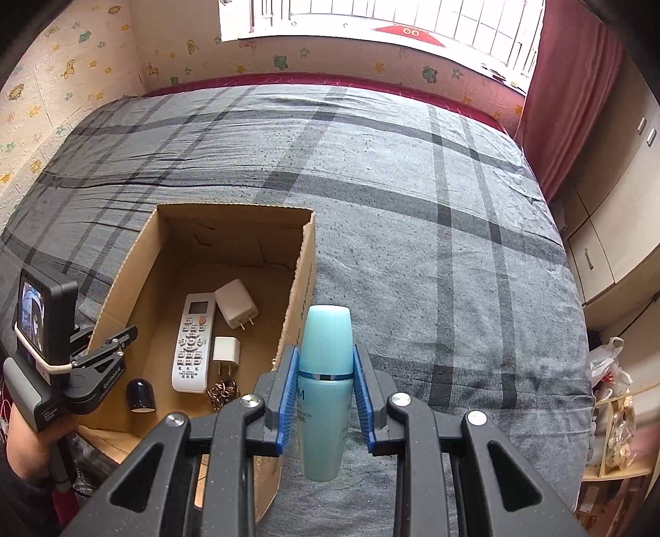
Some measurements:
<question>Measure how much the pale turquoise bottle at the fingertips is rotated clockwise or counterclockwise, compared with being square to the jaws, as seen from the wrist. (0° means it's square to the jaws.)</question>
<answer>Clockwise by 3 degrees.</answer>
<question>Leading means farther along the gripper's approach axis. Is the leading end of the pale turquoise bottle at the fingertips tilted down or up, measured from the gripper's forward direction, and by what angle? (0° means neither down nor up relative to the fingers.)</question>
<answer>Up by 66 degrees.</answer>
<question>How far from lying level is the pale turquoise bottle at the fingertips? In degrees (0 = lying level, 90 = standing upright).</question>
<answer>19 degrees.</answer>
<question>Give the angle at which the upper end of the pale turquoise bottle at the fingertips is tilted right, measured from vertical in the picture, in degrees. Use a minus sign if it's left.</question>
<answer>4</answer>
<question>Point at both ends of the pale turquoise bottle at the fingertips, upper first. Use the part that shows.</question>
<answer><330, 305> and <319, 481></answer>
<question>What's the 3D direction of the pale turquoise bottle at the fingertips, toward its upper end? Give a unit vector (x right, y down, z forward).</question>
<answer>(0.05, -0.97, 0.23)</answer>
